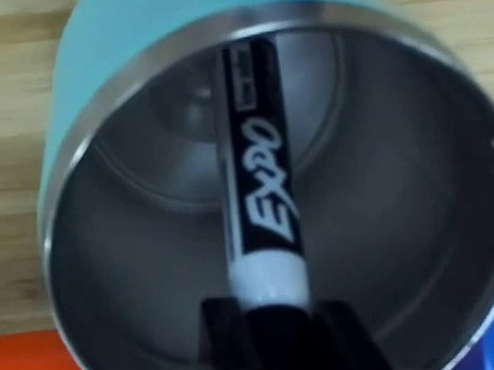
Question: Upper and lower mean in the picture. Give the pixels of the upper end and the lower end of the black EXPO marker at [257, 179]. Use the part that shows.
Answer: [246, 39] and [268, 315]

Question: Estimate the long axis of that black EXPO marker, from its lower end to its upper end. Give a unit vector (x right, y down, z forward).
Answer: (-0.07, -0.83, 0.56)

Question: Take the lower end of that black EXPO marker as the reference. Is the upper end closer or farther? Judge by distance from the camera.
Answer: Farther

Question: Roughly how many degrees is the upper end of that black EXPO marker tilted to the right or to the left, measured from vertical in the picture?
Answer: 5° left

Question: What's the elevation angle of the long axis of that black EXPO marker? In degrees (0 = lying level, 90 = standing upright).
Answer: 55°

